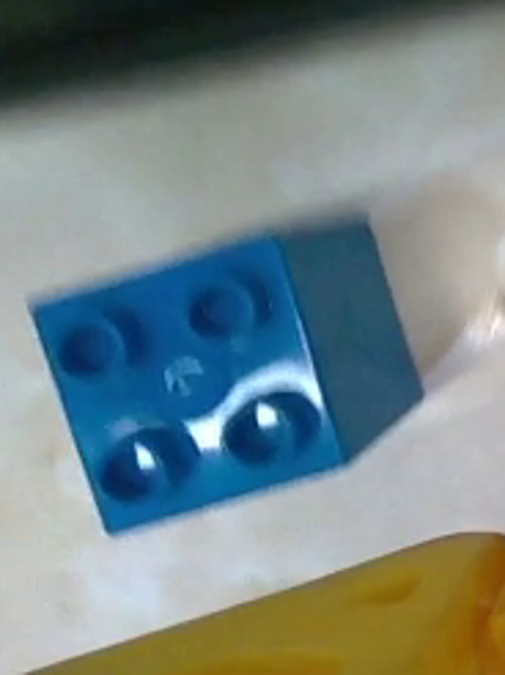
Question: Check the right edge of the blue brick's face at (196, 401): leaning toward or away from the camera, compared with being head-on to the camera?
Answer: toward

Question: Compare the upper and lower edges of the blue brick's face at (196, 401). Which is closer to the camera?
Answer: upper

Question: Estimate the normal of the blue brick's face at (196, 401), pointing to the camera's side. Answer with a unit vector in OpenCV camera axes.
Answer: x=-0.35, y=0.17, z=-0.92

